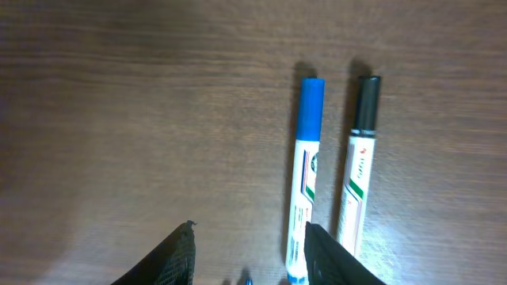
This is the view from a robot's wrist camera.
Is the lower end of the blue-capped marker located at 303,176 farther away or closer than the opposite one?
Farther away

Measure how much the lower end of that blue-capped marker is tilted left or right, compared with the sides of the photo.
6 deg left

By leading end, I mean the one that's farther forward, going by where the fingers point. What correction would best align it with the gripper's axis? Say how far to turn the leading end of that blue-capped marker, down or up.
Turn it 74 deg down

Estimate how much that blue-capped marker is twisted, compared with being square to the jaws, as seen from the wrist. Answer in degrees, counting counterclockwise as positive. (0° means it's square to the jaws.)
-4

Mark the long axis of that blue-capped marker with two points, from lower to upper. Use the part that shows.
291,283 and 314,78

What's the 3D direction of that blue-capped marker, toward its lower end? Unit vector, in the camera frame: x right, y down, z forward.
[-0.08, 0.99, 0.15]

